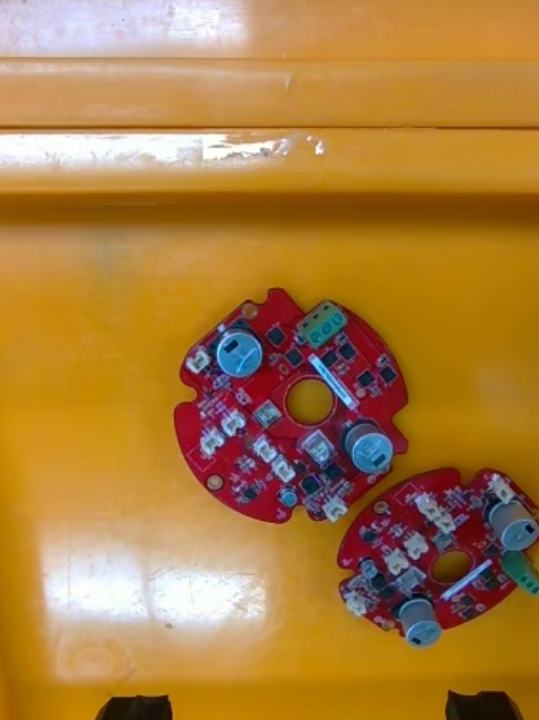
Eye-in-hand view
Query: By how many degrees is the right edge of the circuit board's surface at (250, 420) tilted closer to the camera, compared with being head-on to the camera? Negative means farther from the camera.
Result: -3
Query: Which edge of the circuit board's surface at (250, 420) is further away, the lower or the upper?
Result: The lower edge
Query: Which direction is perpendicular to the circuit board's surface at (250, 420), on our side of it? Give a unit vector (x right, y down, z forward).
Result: (0.09, 0.15, -0.98)
